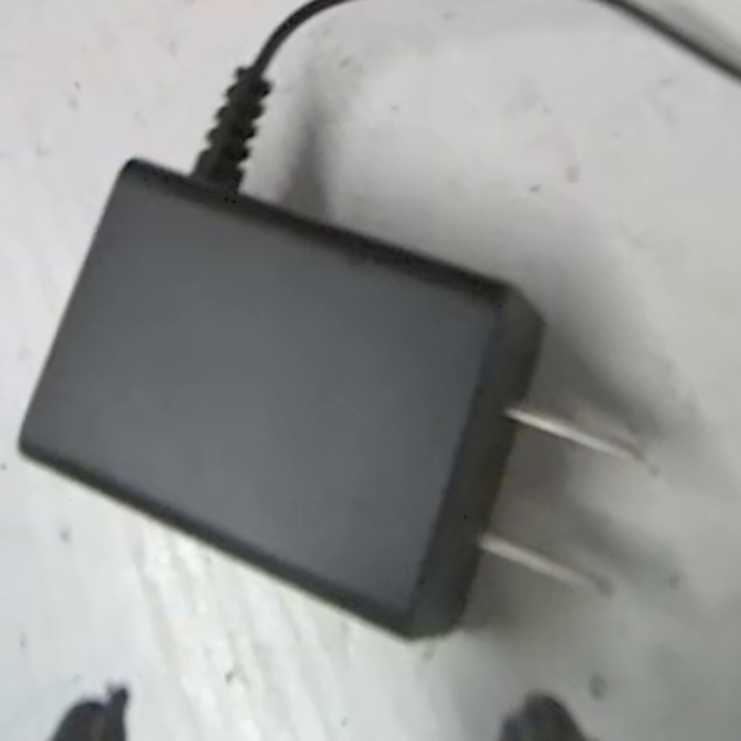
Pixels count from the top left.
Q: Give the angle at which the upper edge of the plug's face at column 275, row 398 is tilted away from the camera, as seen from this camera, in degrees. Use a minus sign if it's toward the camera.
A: 5
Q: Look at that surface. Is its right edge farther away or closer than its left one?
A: closer
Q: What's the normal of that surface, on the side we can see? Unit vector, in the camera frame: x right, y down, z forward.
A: x=-0.33, y=-0.09, z=-0.94
